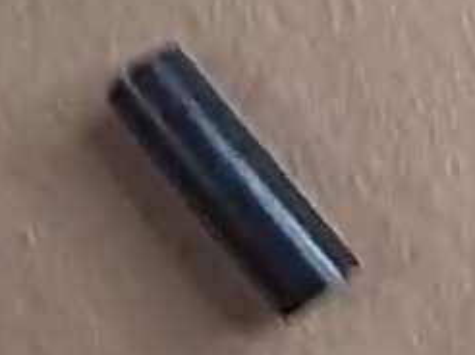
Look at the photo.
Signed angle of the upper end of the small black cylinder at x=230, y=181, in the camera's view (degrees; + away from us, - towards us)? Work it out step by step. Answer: Ends: upper x=135, y=58; lower x=329, y=301
Axis, lower to upper (right, down, forward): (-0.60, -0.79, 0.10)
Result: 6
